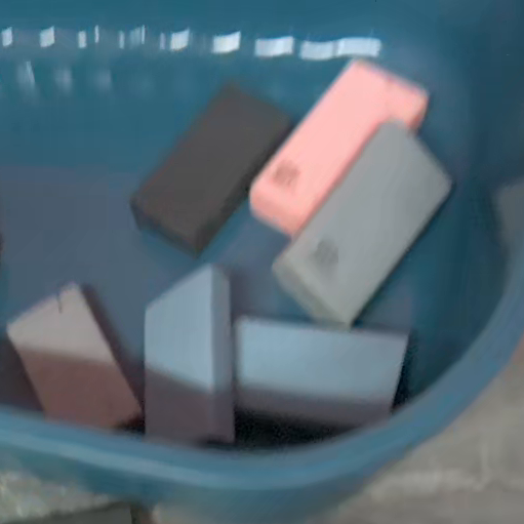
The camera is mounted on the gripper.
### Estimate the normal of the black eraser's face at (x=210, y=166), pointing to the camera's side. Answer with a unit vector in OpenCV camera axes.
(-0.05, -0.58, -0.81)

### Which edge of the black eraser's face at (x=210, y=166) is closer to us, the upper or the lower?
The lower edge.

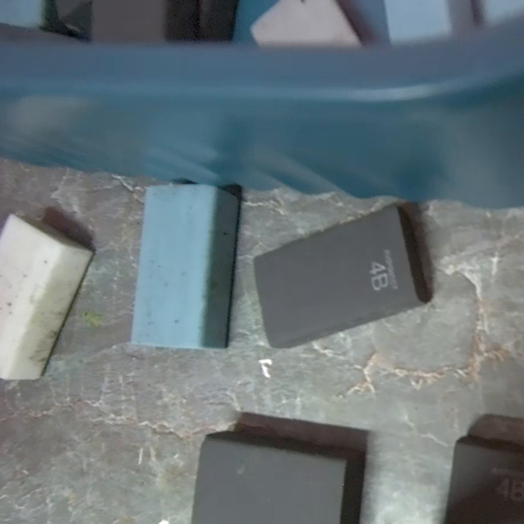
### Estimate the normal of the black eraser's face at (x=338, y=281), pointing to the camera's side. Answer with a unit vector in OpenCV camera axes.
(-0.67, -0.17, -0.72)

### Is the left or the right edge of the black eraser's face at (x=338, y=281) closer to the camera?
The right edge.

